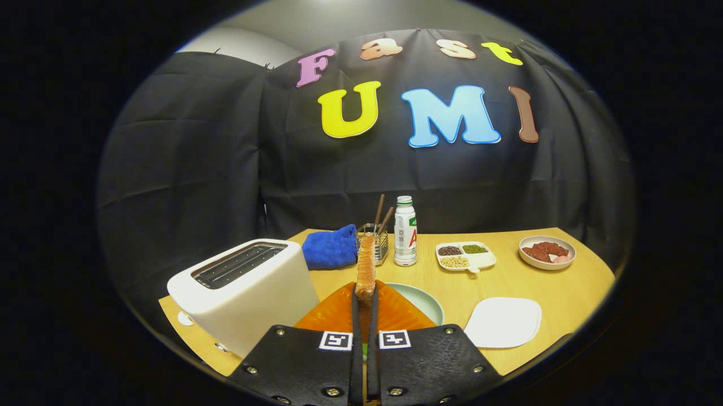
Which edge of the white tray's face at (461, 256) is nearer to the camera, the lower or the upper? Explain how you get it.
Normal (right, down, forward): x=-0.11, y=-0.97, z=-0.20
Result: The lower edge.
